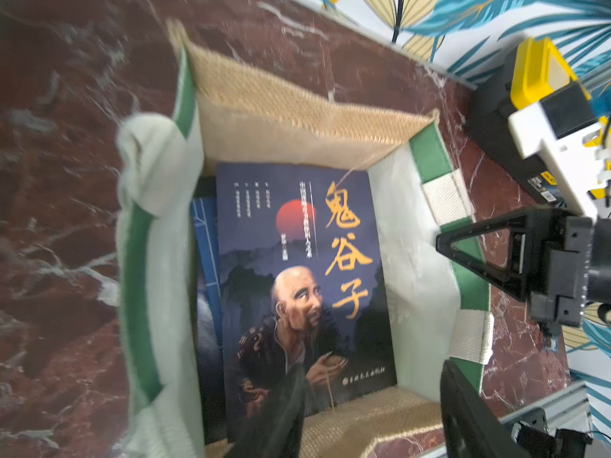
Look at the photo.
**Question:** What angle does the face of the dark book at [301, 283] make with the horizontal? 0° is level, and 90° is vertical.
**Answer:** 6°

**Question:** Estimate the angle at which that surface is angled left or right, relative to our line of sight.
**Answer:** 9° right

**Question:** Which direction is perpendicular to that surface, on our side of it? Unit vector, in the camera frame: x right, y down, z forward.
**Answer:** [0.17, -0.15, -0.97]

